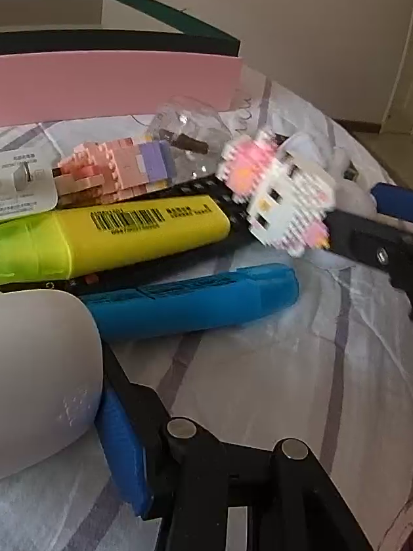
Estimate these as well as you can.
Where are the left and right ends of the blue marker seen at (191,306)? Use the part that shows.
(83,323) and (297,283)

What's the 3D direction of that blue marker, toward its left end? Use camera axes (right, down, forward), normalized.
[-0.80, 0.11, -0.58]

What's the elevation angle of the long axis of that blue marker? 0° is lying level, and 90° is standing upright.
2 deg

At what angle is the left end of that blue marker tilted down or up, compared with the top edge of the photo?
11 deg down

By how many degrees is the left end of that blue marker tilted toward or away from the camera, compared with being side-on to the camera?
36 deg toward

